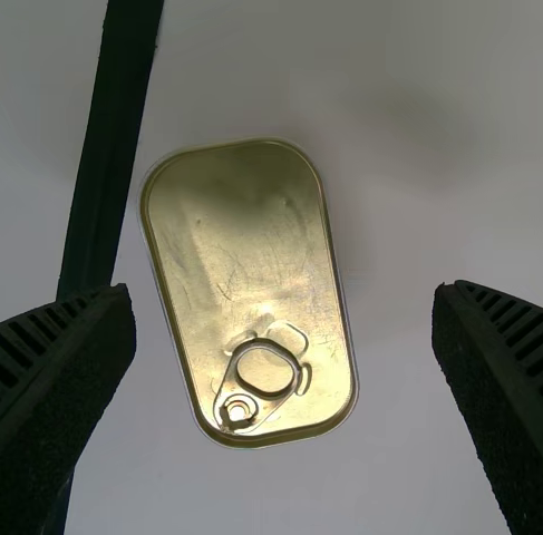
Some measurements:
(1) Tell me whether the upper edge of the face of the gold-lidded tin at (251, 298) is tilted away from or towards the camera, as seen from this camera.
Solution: towards
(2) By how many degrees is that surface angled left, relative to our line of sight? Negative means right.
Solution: 5
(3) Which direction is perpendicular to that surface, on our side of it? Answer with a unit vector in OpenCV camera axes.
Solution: (-0.04, 0.26, -0.97)
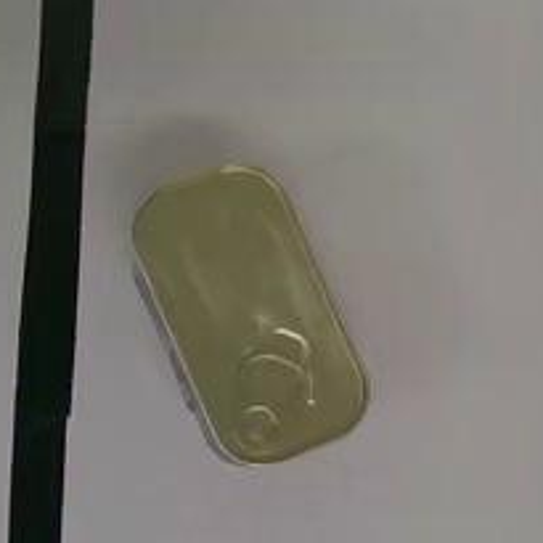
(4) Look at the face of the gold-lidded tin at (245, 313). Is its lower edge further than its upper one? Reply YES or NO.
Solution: NO
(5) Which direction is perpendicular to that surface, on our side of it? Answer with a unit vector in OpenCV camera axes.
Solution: (0.12, -0.21, -0.97)
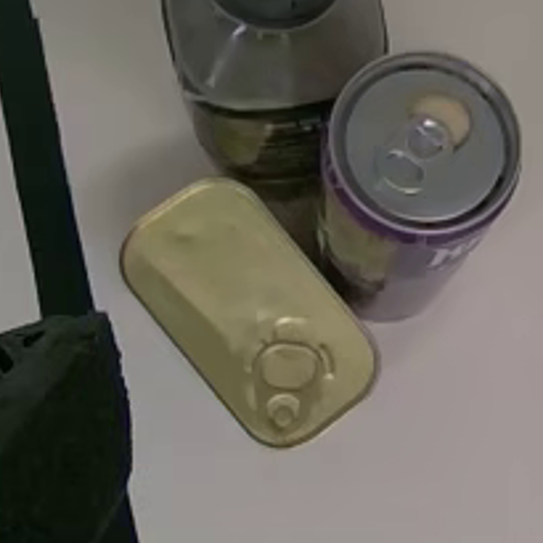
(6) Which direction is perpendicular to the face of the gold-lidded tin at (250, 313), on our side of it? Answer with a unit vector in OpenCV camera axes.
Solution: (-0.05, -0.16, -0.98)
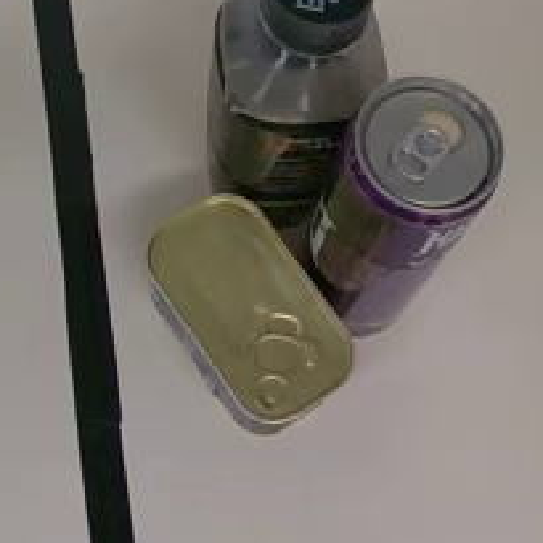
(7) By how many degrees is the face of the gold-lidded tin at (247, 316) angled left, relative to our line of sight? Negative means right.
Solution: -3
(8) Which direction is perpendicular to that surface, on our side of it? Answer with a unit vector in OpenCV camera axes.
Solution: (0.08, -0.29, -0.96)
